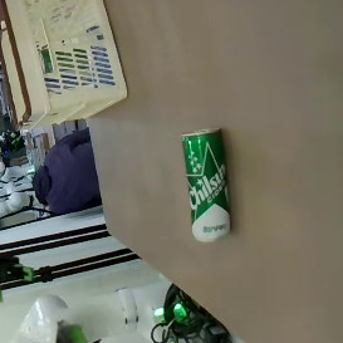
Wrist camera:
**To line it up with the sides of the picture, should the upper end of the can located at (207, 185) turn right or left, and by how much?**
Turn it right by 7 deg

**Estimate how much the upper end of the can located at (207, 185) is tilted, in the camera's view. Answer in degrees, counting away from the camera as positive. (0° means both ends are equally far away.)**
-8

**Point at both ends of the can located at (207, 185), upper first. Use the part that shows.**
(200, 130) and (212, 241)

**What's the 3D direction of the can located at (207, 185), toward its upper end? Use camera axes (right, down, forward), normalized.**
[-0.13, -0.99, -0.10]

